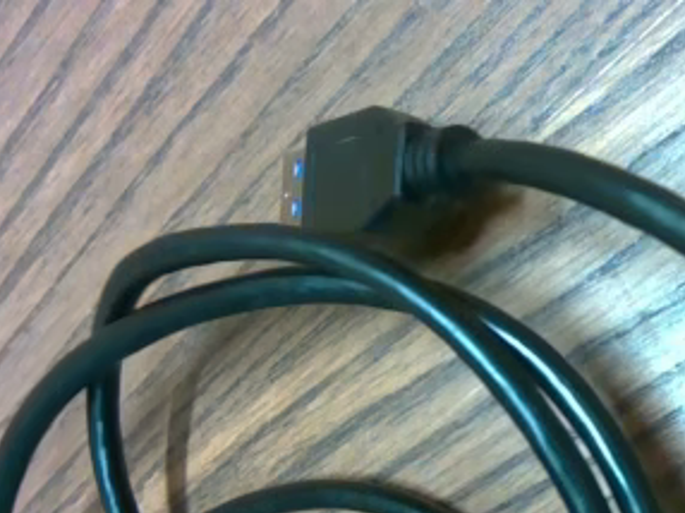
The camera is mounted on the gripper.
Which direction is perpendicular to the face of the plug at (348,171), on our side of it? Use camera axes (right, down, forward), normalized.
(-0.68, -0.10, -0.73)
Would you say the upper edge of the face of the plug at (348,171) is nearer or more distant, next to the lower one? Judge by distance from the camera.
More distant
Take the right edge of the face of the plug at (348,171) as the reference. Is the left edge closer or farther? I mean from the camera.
Farther
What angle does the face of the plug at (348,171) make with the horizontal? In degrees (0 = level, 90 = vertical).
7 deg
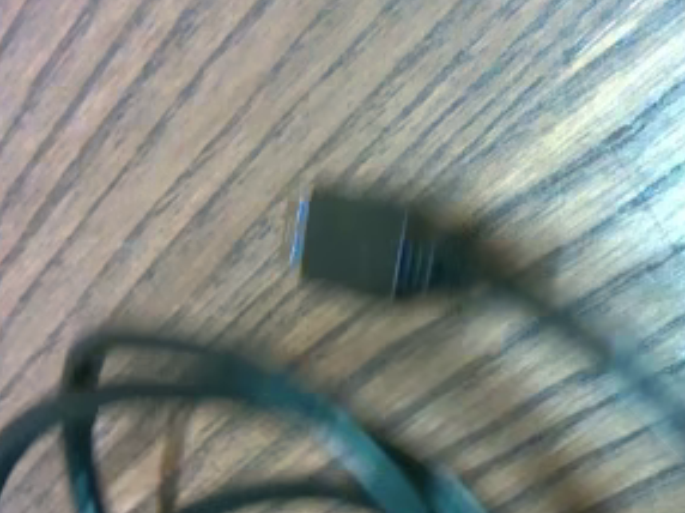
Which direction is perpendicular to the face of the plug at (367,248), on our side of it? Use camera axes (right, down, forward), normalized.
(-0.62, -0.02, -0.78)
